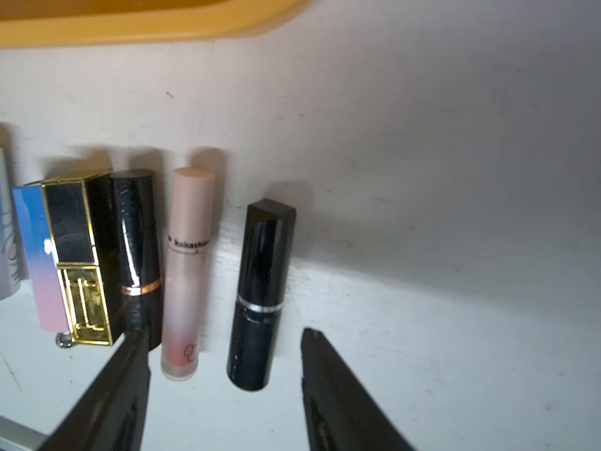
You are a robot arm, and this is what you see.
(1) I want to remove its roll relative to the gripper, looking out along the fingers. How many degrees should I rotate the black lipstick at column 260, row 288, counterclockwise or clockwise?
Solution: turn it CCW by 5°
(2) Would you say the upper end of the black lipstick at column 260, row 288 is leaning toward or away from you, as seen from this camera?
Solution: toward
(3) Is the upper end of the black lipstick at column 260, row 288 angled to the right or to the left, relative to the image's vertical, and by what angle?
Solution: right by 8°
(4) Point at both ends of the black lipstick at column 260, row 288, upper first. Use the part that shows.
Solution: column 272, row 200 and column 246, row 391
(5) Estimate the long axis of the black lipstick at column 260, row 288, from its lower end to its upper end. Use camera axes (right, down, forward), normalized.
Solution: (0.17, -0.92, -0.37)
